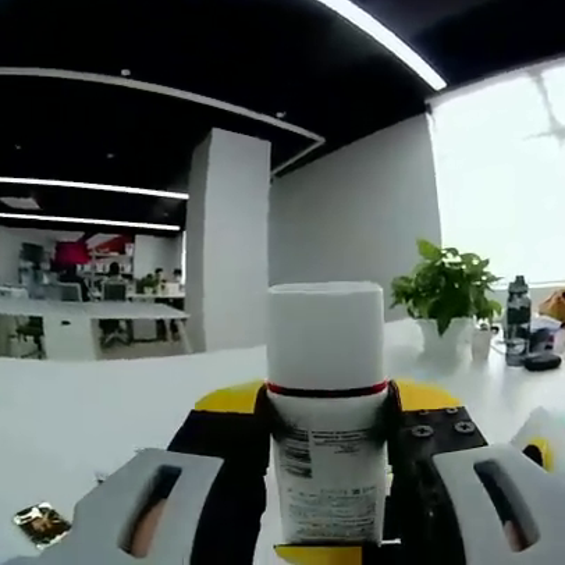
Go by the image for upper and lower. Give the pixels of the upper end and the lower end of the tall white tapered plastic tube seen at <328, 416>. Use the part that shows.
<317, 283> and <340, 544>
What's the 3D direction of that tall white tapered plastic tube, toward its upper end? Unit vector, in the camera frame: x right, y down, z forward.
x=-0.05, y=-0.99, z=0.16
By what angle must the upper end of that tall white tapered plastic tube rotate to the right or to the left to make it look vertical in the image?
Turn it right by 5 degrees
